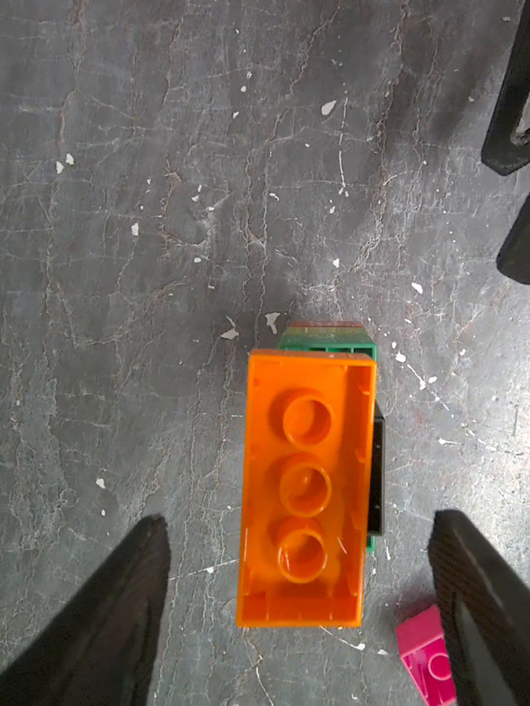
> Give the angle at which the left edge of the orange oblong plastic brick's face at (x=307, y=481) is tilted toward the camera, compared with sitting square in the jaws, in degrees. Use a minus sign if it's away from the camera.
0
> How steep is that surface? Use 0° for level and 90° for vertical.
3°
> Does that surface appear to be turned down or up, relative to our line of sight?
down
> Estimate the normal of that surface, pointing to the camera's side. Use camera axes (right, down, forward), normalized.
(-0.08, 0.16, -0.98)
